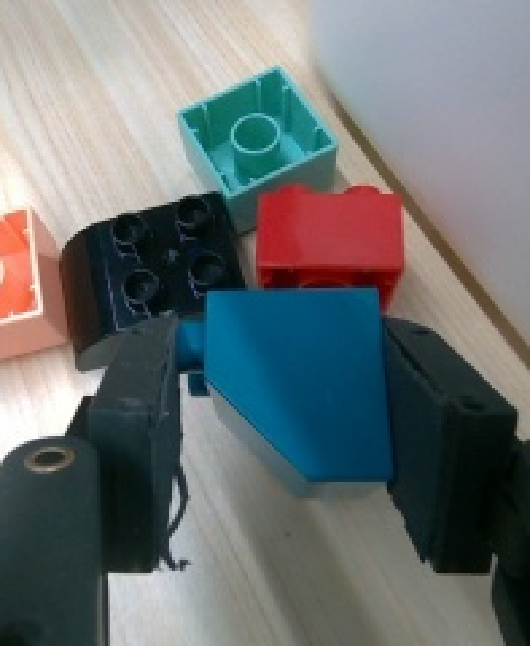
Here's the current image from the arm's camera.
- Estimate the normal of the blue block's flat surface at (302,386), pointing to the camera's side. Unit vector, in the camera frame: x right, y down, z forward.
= [-0.01, -0.37, -0.93]
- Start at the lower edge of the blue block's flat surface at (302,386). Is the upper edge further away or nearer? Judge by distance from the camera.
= Further away.
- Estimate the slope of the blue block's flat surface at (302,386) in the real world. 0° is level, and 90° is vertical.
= 1 deg.
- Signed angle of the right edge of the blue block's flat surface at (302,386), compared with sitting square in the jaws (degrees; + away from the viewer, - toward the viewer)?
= -5
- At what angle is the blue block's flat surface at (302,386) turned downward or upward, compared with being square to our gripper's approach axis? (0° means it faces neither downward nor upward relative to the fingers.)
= Upward by 40 deg.
